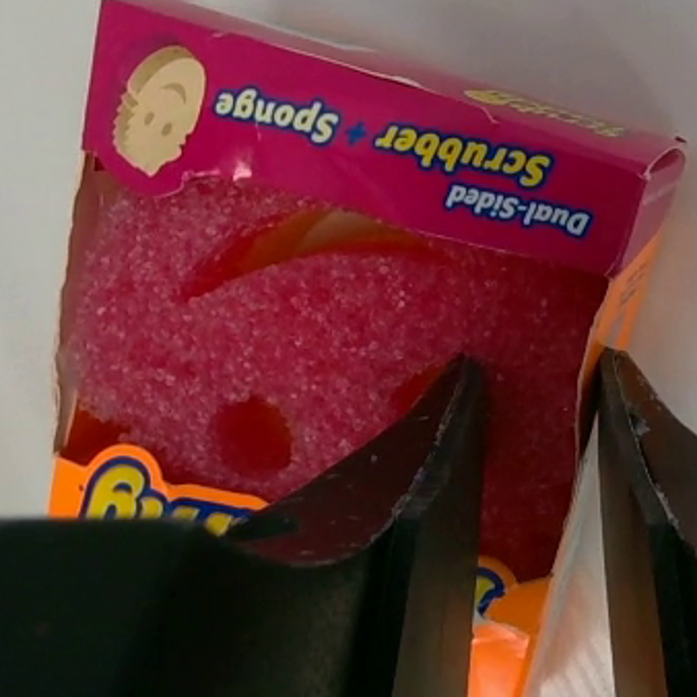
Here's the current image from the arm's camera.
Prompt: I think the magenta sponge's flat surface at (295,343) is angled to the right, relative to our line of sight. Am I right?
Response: No.

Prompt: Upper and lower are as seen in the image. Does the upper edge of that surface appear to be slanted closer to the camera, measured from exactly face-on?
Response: Yes.

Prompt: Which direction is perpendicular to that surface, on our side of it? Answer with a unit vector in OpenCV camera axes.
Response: x=-0.44, y=0.29, z=-0.85

